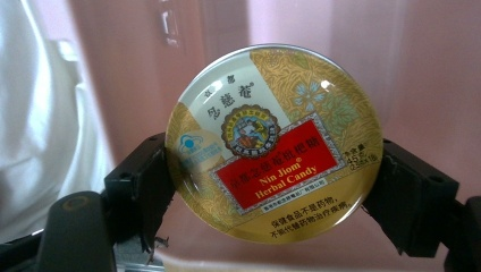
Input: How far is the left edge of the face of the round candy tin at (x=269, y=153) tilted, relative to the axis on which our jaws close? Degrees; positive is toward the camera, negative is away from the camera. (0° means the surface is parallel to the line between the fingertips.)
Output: -5
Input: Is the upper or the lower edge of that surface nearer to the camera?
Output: upper
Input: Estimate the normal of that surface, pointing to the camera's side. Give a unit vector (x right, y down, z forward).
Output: x=-0.09, y=0.29, z=-0.95
